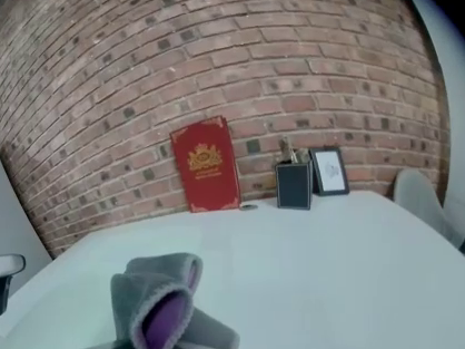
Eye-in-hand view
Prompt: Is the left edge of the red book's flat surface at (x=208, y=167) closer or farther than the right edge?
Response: farther

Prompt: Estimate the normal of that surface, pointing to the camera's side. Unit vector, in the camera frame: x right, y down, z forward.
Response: (-0.13, 0.15, -0.98)

